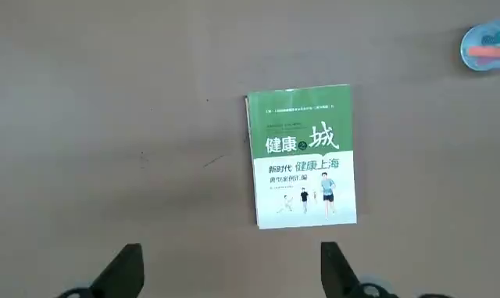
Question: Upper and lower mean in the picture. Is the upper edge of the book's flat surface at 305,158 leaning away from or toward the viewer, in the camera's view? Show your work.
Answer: Normal (right, down, forward): (0.00, 0.15, -0.99)
Result: toward

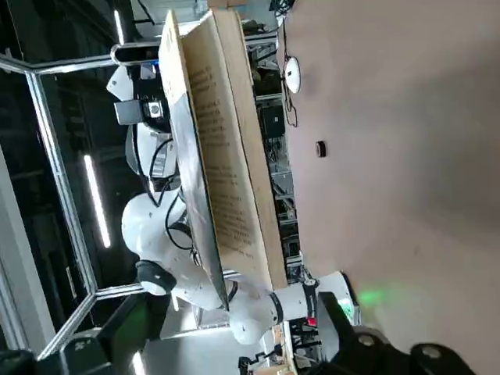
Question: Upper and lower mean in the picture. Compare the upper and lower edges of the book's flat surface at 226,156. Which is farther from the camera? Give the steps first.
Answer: Normal (right, down, forward): (-0.85, 0.27, -0.46)
Result: lower

